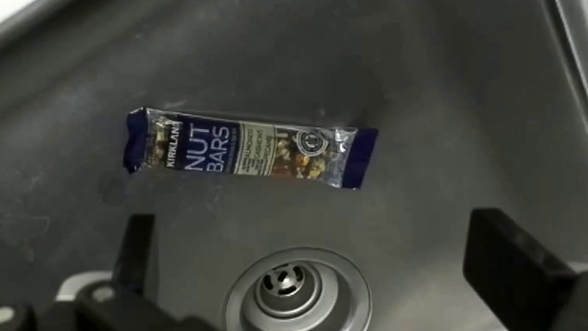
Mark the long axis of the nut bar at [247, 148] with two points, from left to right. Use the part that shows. [125, 136] and [374, 161]
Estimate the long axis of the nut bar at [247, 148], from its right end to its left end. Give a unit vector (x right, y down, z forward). [-0.94, -0.09, -0.34]
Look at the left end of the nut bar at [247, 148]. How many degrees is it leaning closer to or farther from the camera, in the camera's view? 16 deg closer
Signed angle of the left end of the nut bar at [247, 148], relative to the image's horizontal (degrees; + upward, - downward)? 6
